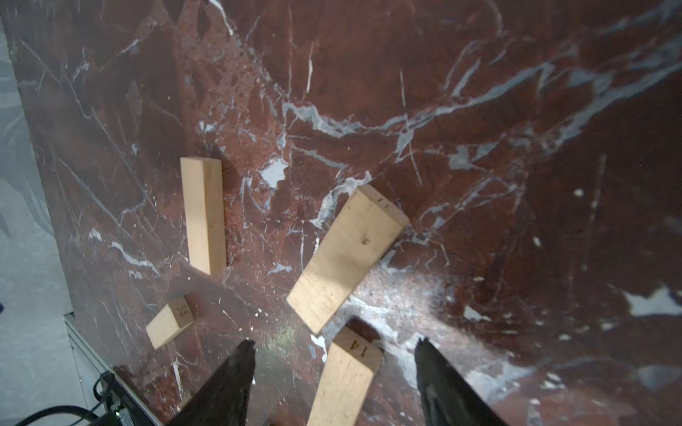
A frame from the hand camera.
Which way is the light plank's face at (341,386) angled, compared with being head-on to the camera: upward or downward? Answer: Downward
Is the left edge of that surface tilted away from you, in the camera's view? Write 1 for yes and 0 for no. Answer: 1
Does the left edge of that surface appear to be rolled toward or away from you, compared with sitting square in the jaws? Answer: Away from me
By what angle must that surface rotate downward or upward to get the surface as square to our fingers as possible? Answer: Turn it 14 deg downward
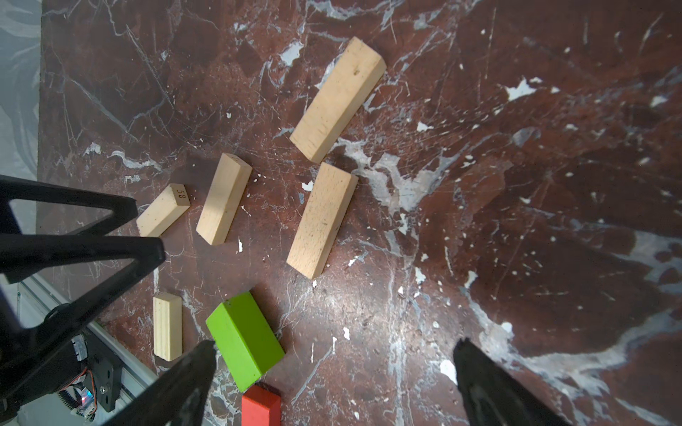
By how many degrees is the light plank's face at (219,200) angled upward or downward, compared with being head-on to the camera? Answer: 0 deg
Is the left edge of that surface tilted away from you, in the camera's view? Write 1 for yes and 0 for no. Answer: 1
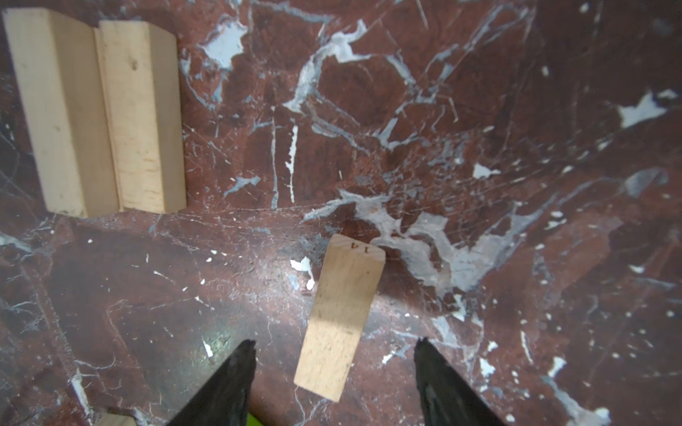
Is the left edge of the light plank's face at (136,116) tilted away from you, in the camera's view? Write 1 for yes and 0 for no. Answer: 1
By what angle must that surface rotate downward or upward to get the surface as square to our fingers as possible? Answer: Turn it 12 deg downward
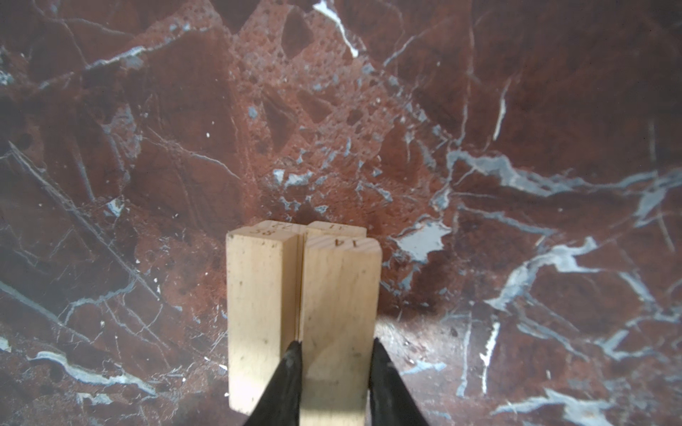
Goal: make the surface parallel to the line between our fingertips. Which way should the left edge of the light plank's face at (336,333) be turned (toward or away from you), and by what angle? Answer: Turn it 7 deg toward me
